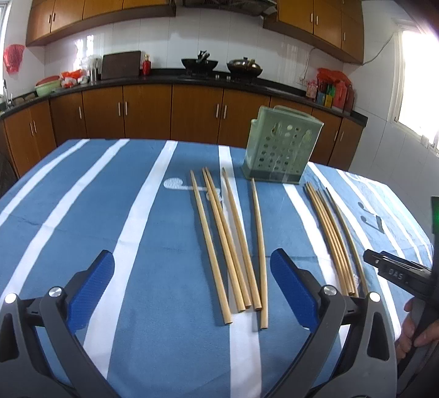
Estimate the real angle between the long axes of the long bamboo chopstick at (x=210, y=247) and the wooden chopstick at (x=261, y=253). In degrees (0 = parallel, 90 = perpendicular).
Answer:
18°
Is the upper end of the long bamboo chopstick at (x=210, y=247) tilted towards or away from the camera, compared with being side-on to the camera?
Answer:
Away
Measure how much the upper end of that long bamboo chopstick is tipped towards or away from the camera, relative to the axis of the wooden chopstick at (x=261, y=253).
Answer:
Towards by 3°
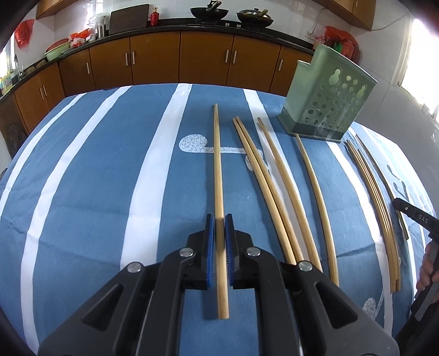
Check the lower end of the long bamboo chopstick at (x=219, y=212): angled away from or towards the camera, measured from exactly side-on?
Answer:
Towards
